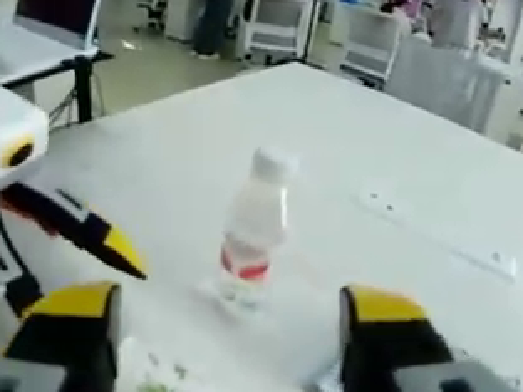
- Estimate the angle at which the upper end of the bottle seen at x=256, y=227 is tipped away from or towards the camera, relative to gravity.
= 10° away from the camera.
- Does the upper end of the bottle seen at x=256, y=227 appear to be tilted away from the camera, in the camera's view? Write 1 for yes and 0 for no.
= 0
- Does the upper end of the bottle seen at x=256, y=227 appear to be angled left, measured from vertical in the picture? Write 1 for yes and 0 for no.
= 0
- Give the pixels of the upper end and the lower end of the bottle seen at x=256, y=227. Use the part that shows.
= x=276, y=149 and x=234, y=303
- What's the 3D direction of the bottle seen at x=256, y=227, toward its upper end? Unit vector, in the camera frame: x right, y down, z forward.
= (0.22, -0.88, -0.43)
